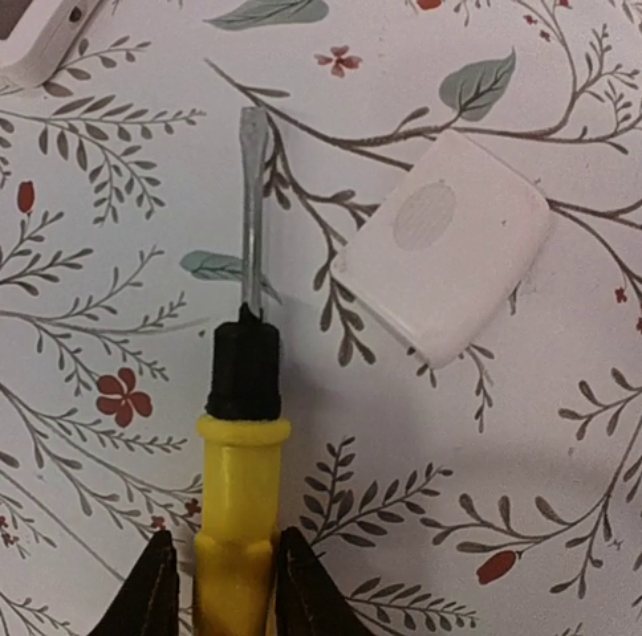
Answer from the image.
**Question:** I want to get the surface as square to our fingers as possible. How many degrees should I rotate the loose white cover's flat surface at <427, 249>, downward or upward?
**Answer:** Turn it 30 degrees down.

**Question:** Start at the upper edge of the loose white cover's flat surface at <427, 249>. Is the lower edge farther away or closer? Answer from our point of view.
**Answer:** Closer.

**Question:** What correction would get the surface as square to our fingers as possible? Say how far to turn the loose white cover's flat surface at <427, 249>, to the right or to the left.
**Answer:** Turn it 11 degrees right.

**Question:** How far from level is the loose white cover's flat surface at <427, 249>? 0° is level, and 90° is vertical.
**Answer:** 1 degree.

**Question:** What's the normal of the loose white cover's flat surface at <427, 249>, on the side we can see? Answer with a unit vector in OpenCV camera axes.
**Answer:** (0.05, -0.07, -1.00)

